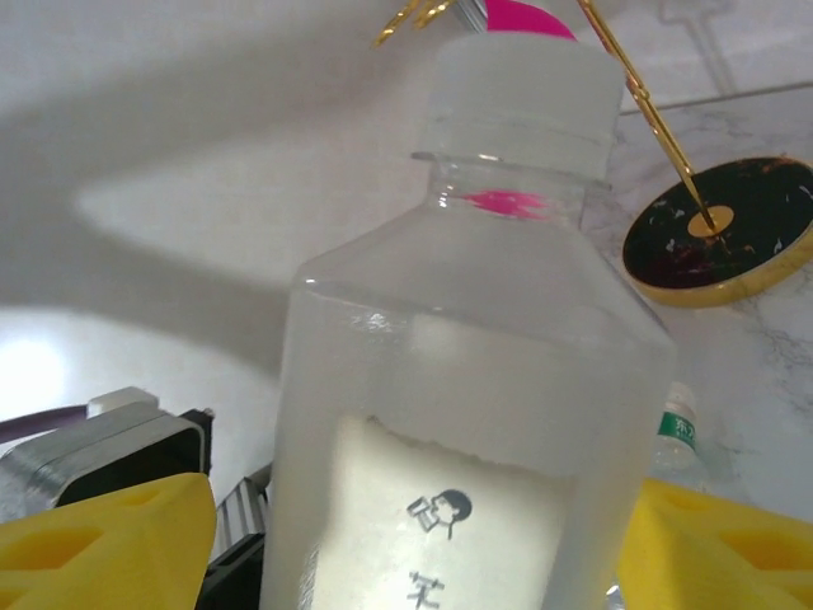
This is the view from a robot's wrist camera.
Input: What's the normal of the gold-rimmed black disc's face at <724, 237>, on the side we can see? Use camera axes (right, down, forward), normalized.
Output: (-0.66, -0.61, -0.44)
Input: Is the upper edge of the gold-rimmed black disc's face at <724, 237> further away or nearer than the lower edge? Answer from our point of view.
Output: Further away.
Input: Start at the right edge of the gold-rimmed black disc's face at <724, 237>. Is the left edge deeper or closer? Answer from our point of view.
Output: Deeper.
